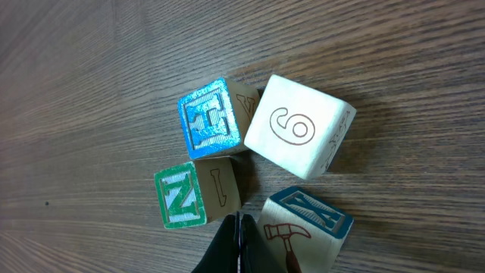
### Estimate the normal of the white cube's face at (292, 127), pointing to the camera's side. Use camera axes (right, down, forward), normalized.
x=-0.51, y=0.00, z=-0.86

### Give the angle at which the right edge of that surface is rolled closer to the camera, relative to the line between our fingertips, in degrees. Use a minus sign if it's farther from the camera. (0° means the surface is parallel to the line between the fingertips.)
31

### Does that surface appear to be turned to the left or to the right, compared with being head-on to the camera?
left

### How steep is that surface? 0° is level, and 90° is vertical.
1°

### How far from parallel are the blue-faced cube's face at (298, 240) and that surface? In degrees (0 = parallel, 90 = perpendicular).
11°

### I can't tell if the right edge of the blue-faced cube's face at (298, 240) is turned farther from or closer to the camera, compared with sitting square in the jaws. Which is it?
closer

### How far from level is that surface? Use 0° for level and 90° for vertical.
12°

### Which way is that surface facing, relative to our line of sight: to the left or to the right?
left

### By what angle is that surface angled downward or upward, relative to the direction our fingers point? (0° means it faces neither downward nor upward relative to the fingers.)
33° up

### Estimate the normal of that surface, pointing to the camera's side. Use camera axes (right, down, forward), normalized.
x=-0.38, y=-0.13, z=-0.91

